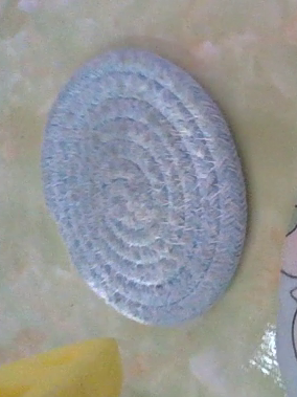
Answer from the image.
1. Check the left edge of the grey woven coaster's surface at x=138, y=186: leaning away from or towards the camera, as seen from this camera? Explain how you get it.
Normal (right, down, forward): x=-0.74, y=0.16, z=-0.65
Result: away from the camera
